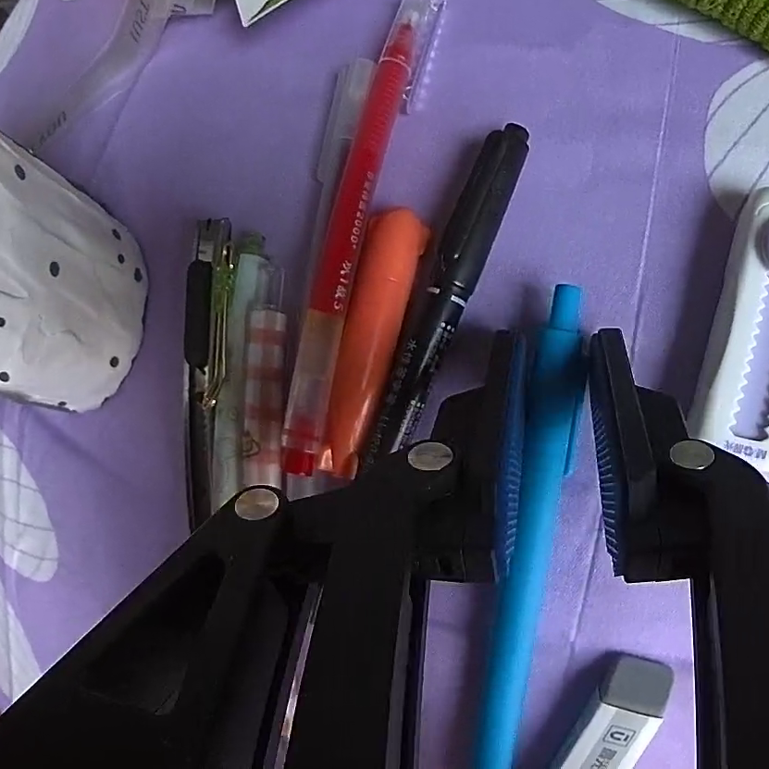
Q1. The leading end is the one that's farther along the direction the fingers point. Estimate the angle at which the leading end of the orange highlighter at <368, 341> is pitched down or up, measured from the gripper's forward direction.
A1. 50 degrees up

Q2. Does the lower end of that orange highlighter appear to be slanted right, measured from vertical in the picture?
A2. No

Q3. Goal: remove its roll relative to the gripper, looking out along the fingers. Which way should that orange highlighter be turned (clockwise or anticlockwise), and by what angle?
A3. Turn it 12 degrees anticlockwise

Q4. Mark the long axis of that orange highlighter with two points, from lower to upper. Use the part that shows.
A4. <338, 476> and <403, 207>

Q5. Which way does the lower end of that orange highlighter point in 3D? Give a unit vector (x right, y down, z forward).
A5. [-0.23, 0.97, -0.06]

